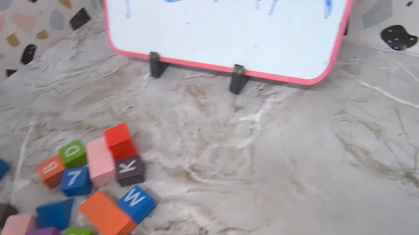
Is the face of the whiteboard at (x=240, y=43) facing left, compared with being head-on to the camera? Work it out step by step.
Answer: Normal (right, down, forward): x=-0.44, y=0.15, z=-0.89
Result: yep
